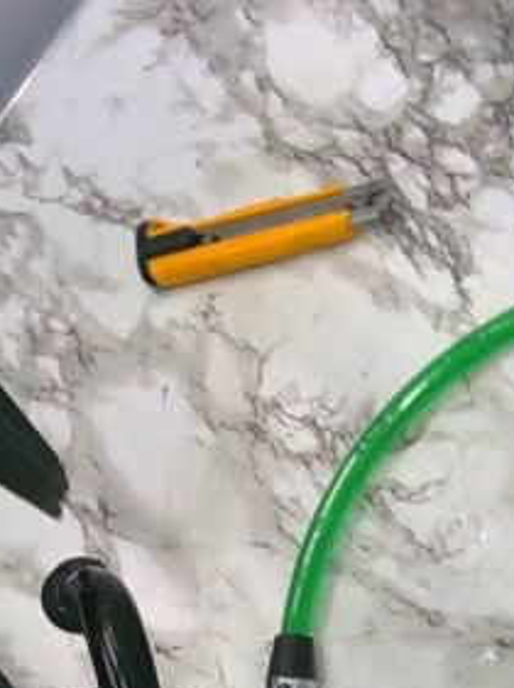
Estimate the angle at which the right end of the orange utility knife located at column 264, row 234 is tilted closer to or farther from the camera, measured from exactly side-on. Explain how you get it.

Ends: right column 394, row 201; left column 137, row 266
Axis, left to right (right, down, forward): [0.90, -0.17, -0.41]
Result: Closer by 23°.

